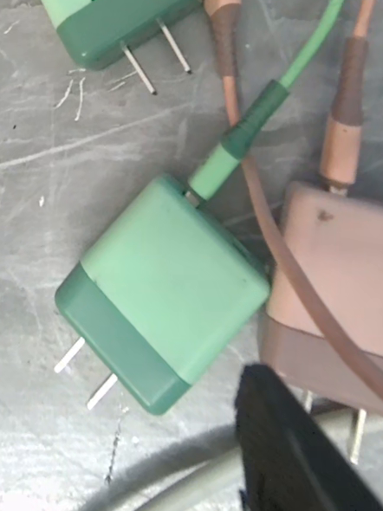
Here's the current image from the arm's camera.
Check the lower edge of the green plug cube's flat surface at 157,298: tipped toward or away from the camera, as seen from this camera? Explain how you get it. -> Normal (right, down, forward): x=-0.06, y=0.19, z=-0.98
Result: Away.
